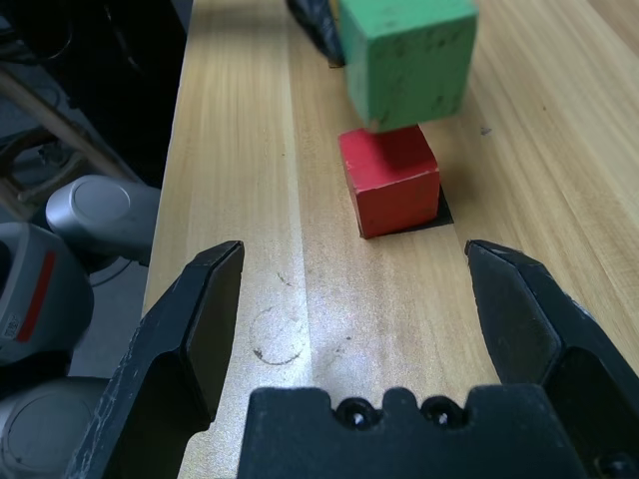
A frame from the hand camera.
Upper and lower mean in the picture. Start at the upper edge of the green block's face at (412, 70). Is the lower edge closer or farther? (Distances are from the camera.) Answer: Farther.
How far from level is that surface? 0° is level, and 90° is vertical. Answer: 80°.
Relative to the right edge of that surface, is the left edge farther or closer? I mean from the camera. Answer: Closer.
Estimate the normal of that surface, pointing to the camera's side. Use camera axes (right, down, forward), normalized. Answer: x=0.14, y=0.71, z=-0.69
